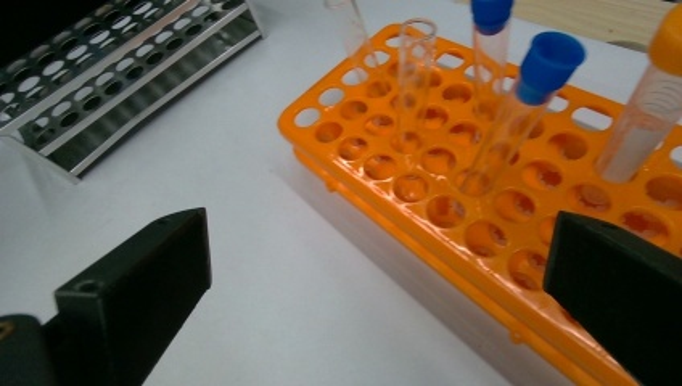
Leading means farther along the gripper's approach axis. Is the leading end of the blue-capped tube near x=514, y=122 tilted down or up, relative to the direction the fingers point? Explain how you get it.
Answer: Ends: lower x=470, y=196; upper x=566, y=35
Axis, upper to lower (right, down, forward): [0.07, 0.44, 0.90]
Fingers: [-0.01, -0.29, 0.96]
Result: down
